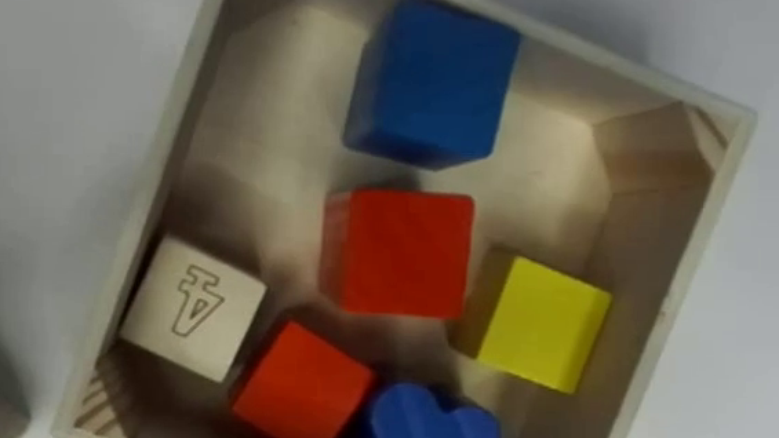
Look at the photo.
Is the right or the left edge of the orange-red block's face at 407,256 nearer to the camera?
Left.
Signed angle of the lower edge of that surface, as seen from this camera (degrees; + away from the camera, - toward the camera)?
-1
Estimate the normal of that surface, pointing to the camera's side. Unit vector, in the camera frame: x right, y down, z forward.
(0.24, -0.06, -0.97)
